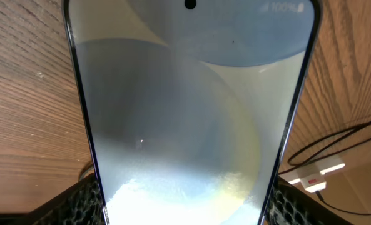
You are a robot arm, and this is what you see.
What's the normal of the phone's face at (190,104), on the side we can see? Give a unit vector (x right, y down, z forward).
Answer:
x=-0.08, y=0.40, z=-0.91
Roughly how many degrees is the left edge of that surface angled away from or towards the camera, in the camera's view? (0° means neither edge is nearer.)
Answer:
3 degrees away from the camera.
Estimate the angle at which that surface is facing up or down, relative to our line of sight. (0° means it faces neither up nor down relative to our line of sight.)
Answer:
21 degrees down.
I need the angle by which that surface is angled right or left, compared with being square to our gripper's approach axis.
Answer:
4 degrees left.
